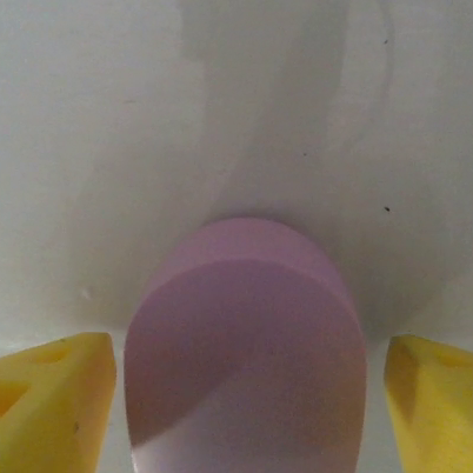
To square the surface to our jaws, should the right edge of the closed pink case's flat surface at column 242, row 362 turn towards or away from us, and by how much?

Turn it 1° towards us

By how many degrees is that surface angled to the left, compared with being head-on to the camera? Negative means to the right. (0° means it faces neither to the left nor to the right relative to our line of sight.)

0

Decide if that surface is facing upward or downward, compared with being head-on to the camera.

Downward

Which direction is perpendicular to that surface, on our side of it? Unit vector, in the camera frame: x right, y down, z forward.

(-0.02, 0.27, -0.96)

